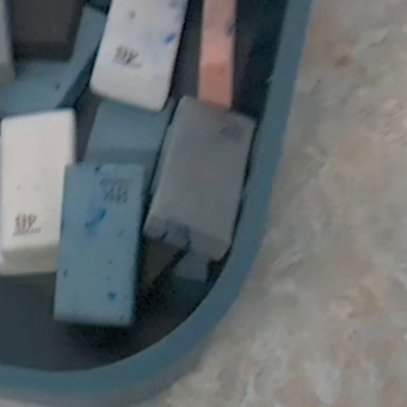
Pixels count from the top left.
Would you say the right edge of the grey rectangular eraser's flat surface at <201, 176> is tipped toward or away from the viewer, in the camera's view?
Away

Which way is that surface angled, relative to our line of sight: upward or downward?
Up

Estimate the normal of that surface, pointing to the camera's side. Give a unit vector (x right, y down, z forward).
x=0.27, y=-0.61, z=-0.75

